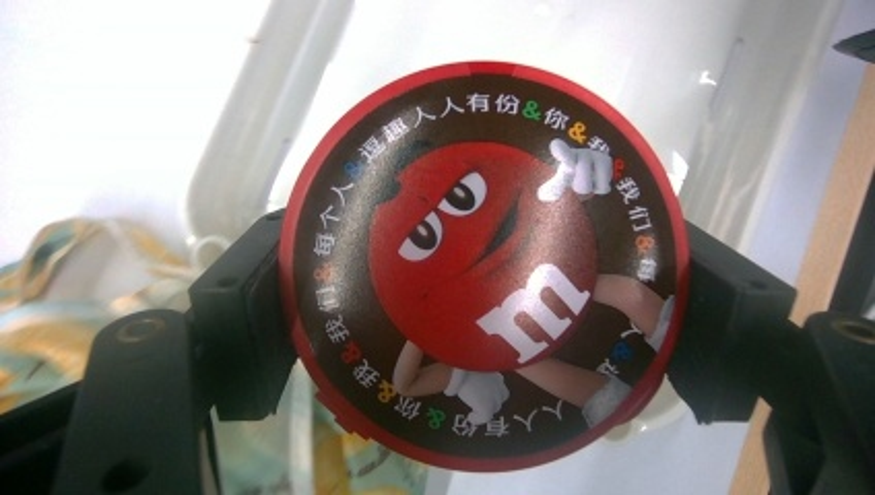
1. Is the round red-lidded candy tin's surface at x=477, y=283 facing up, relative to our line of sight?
no
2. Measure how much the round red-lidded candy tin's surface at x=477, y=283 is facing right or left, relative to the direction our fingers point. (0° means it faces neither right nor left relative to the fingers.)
left by 1°
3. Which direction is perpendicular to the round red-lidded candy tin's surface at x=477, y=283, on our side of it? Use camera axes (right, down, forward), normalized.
x=-0.01, y=0.07, z=-1.00
